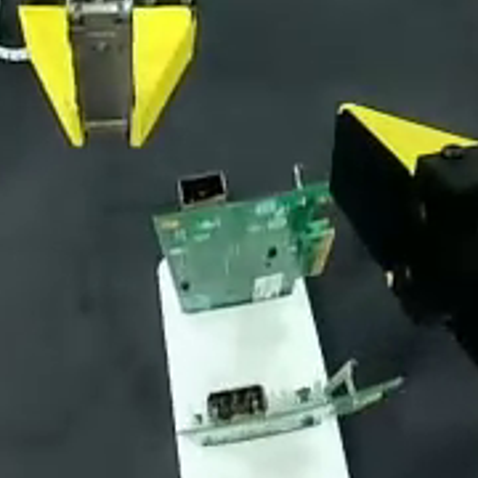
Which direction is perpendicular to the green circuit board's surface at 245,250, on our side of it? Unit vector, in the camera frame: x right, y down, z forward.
[0.21, 0.89, -0.40]
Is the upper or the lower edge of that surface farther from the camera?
Lower
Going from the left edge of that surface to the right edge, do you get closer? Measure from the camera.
Nope
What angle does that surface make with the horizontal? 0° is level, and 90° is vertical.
89°
